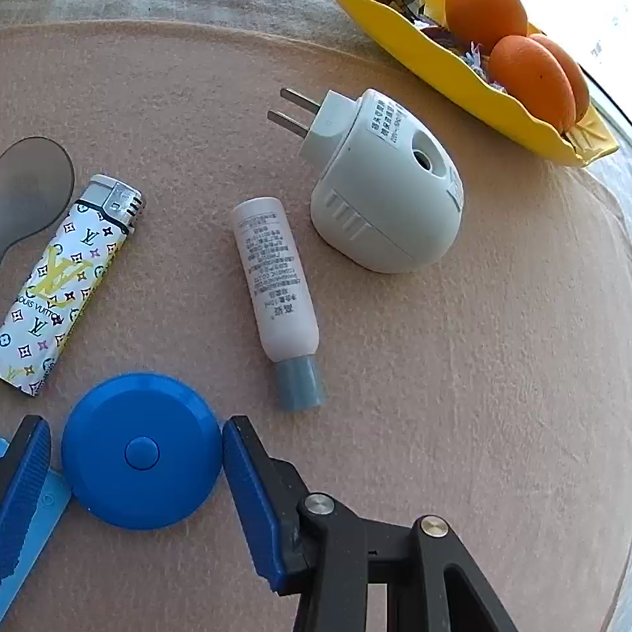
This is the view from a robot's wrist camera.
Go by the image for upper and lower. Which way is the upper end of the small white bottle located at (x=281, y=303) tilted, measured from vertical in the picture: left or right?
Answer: Left
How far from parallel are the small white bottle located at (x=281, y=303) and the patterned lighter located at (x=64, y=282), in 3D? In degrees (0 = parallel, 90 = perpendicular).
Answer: 41 deg
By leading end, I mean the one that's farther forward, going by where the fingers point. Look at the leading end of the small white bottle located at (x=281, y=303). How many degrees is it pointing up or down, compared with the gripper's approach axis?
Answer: 68 deg up
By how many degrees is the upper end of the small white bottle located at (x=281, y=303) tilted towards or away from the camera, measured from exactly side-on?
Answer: 5 deg away from the camera
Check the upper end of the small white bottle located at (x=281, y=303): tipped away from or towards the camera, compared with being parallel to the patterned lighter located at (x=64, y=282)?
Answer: Towards the camera
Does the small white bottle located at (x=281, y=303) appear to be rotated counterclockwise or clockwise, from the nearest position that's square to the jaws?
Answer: Counterclockwise
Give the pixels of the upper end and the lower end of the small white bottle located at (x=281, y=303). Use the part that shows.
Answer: (x=251, y=199) and (x=303, y=410)
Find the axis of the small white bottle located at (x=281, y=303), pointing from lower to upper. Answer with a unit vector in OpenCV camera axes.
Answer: [-0.24, -0.97, 0.03]
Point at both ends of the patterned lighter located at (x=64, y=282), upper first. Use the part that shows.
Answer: (x=126, y=183) and (x=5, y=384)
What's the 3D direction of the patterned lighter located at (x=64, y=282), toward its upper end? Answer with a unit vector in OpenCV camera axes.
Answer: [0.34, -0.86, 0.39]
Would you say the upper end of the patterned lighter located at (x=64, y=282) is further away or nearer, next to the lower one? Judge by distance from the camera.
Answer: Further away
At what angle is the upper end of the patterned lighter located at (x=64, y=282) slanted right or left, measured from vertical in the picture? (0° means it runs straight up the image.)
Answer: 31 deg right
